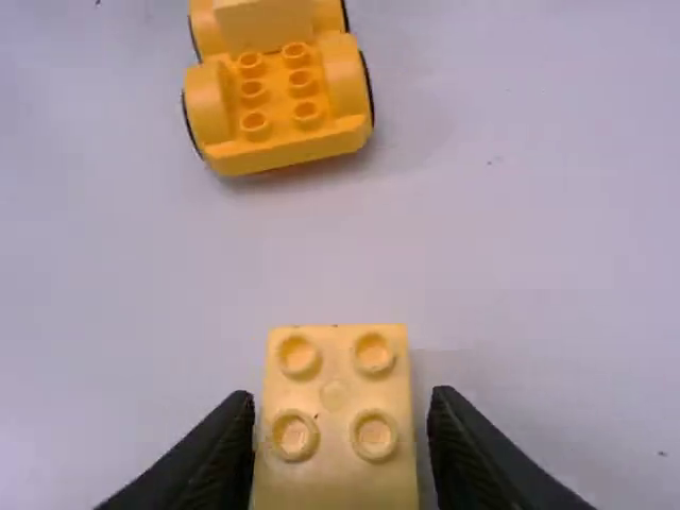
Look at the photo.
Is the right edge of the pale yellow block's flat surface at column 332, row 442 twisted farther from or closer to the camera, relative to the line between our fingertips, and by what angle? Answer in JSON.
{"direction": "closer", "degrees": 6}

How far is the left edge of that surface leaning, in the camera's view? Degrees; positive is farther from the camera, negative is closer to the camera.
8

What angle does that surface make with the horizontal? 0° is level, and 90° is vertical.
3 deg.

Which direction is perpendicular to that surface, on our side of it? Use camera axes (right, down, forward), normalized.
(-0.11, -0.47, -0.88)

